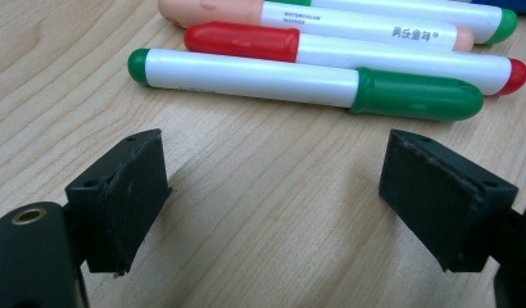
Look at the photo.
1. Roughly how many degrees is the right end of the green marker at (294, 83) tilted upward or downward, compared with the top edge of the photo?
down by 7 degrees
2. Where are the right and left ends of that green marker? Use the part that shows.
(481, 105) and (128, 63)
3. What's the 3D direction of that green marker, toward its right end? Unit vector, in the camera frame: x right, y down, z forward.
x=0.99, y=0.14, z=-0.04
